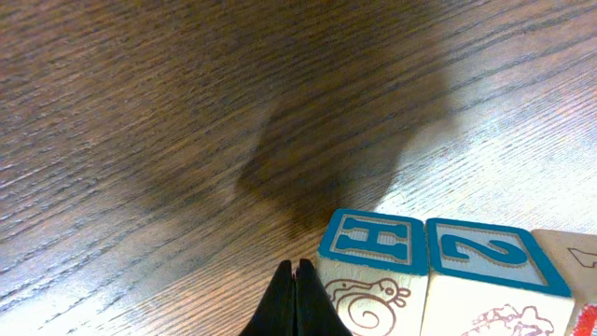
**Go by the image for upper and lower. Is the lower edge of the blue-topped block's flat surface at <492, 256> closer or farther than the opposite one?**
closer

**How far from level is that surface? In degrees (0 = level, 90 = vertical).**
87°

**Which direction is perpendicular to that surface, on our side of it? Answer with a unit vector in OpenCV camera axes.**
(-0.02, -0.92, -0.39)

